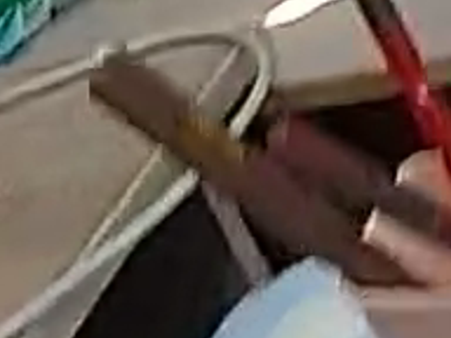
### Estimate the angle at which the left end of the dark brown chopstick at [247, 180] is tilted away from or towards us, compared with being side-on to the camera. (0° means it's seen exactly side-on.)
16° towards

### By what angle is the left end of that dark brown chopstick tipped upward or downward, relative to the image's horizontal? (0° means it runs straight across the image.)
37° up

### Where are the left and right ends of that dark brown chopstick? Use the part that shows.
[94, 63] and [404, 292]

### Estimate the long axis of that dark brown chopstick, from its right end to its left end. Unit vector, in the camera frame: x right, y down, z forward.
x=-0.78, y=-0.57, z=-0.26

